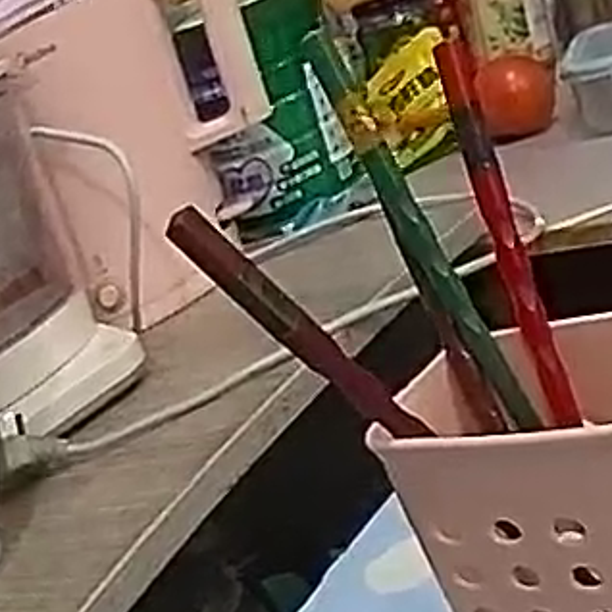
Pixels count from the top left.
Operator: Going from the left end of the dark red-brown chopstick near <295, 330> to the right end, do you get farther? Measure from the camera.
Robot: yes
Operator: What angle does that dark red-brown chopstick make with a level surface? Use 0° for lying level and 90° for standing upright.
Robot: 66°
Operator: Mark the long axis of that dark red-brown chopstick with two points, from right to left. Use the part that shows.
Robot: <422, 443> and <173, 216>
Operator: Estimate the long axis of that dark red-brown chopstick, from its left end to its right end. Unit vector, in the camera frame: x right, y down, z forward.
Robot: (0.70, 0.62, 0.35)
